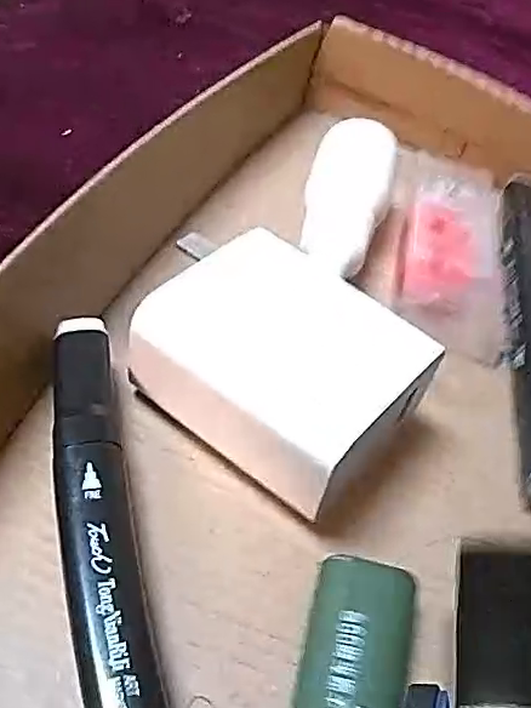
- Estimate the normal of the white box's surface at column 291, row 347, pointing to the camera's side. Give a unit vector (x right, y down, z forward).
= (0.18, -0.66, -0.73)
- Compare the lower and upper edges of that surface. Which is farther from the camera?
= the upper edge
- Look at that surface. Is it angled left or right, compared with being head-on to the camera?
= right
